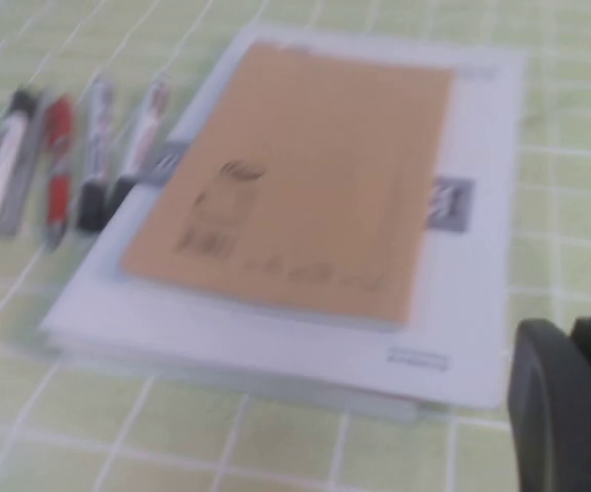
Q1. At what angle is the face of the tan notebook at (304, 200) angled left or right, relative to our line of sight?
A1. 1° left

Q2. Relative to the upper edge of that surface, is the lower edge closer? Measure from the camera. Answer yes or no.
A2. yes

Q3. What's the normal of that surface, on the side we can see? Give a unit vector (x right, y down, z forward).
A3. (-0.03, -0.67, -0.74)

